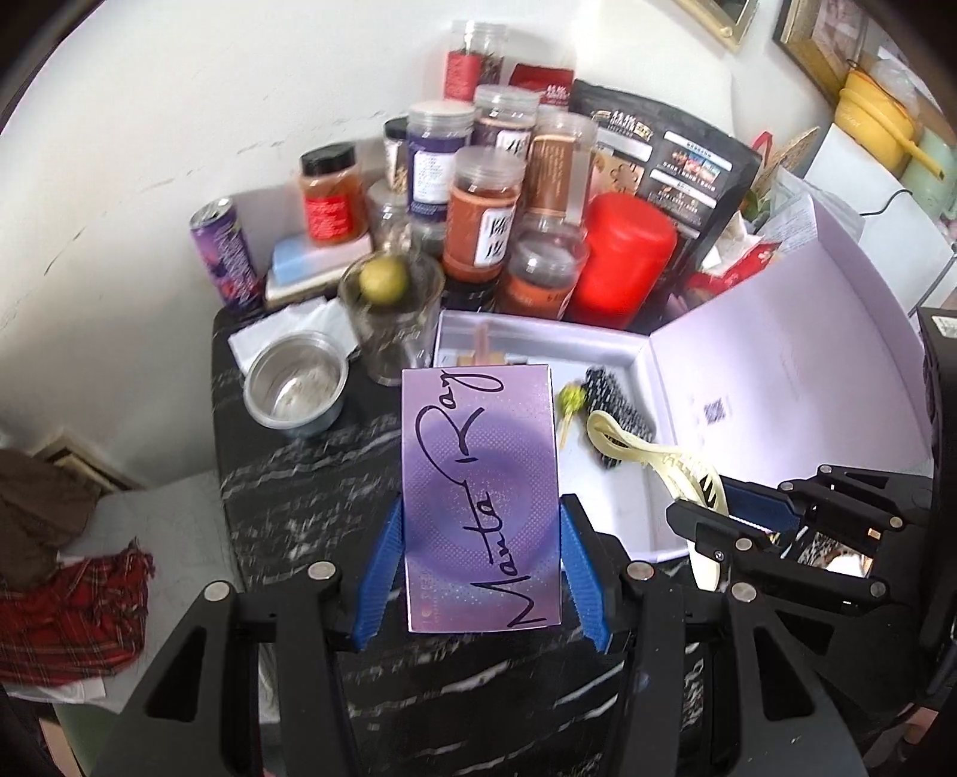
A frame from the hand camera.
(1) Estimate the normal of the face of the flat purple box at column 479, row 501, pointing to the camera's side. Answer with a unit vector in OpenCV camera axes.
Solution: x=0.05, y=-0.25, z=-0.97
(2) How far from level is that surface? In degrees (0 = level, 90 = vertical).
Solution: 17°.
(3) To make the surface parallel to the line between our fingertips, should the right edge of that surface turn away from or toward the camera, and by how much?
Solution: Turn it toward the camera by 2°.
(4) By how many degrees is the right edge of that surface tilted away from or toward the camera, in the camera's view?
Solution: Away by 3°.
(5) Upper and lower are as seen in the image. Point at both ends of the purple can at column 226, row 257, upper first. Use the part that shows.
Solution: column 205, row 204 and column 249, row 309
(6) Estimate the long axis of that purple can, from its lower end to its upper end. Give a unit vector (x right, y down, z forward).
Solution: x=0.08, y=-0.55, z=-0.83
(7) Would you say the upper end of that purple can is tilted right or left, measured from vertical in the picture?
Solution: Left.
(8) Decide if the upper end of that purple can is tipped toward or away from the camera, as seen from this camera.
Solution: Toward.
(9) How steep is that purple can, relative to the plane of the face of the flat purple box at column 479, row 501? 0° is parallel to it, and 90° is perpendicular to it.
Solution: 71°.
